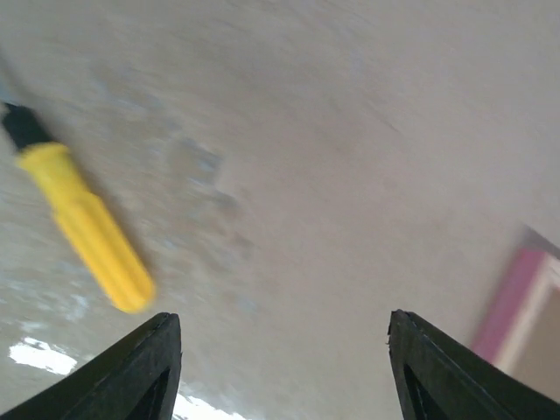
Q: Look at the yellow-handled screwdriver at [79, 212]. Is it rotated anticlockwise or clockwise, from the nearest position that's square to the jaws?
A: Anticlockwise.
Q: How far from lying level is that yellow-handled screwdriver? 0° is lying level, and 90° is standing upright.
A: 1 degree.
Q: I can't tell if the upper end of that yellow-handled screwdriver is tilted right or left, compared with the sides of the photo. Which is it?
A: Left.
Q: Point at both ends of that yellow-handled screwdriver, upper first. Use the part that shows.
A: [3, 97] and [143, 309]
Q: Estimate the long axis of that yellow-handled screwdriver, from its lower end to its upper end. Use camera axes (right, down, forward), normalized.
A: x=-0.46, y=-0.87, z=-0.20
